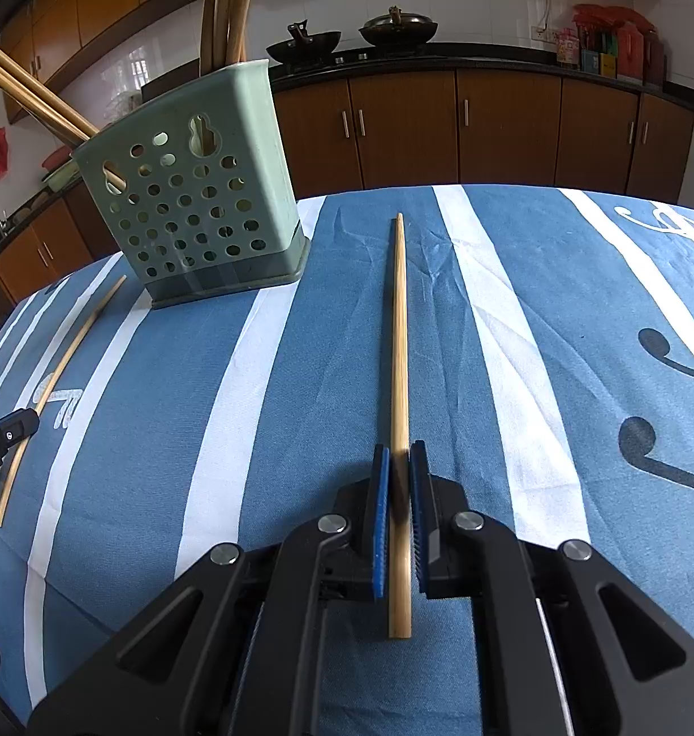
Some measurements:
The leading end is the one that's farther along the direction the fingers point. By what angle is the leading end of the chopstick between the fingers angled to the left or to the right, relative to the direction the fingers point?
0°
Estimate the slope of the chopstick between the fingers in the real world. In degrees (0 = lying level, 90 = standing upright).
1°
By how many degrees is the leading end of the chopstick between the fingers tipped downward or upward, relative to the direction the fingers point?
36° up
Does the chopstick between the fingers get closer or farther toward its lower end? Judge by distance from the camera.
Closer
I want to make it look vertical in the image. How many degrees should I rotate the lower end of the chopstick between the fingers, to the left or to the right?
0°
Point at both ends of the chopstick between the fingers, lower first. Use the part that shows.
(399,638) and (400,213)
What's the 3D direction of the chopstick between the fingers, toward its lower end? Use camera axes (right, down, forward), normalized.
[-0.10, 0.77, -0.63]
